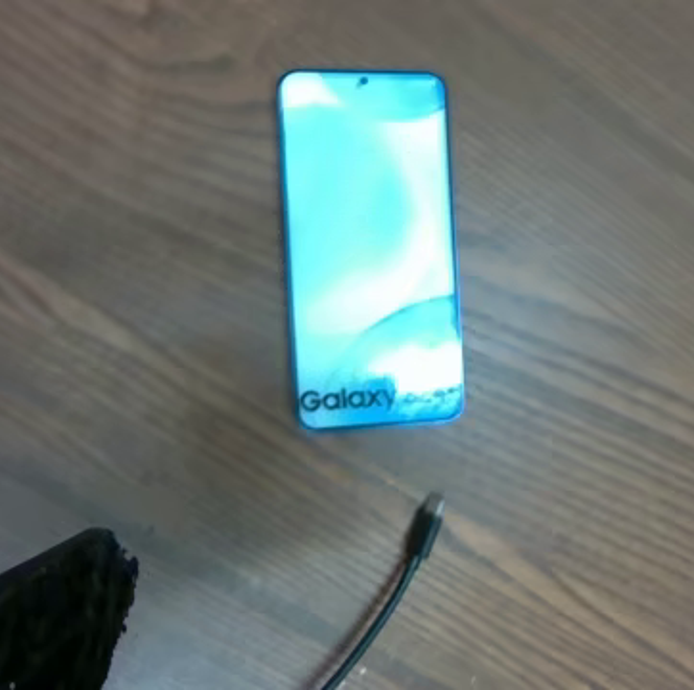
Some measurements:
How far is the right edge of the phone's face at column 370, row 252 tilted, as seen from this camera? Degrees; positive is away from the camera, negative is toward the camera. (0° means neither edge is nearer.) 5
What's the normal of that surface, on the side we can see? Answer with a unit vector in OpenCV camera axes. x=0.04, y=0.01, z=-1.00
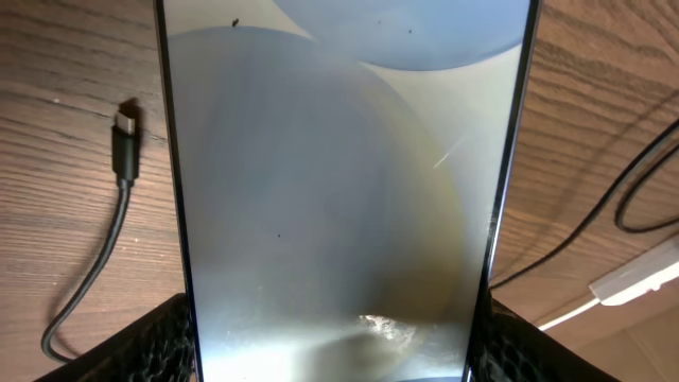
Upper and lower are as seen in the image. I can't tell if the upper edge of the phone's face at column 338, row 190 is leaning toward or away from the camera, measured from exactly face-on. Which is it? Toward the camera.
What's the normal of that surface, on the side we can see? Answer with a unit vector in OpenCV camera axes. x=0.08, y=0.31, z=-0.95
